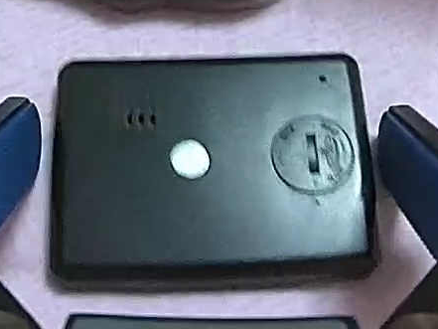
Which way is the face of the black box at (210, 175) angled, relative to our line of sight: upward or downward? Up.
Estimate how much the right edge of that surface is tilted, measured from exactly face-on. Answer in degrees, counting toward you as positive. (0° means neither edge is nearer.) 0
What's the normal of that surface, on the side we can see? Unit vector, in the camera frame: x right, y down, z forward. (0.00, -0.25, -0.97)
